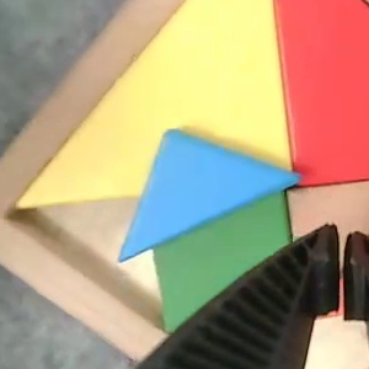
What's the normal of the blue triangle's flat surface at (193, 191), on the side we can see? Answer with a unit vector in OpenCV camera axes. (-0.28, 0.13, -0.95)
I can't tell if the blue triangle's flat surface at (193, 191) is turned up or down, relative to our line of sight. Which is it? Down
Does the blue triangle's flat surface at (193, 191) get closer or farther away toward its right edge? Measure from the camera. Closer
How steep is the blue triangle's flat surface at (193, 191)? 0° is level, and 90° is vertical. 5 degrees
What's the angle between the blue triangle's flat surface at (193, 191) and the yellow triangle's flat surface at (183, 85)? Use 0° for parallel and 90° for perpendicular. 5 degrees
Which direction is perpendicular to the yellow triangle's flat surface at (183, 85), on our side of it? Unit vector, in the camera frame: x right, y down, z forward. (-0.21, 0.13, -0.97)
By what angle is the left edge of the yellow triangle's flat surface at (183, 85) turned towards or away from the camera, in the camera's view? 12 degrees away
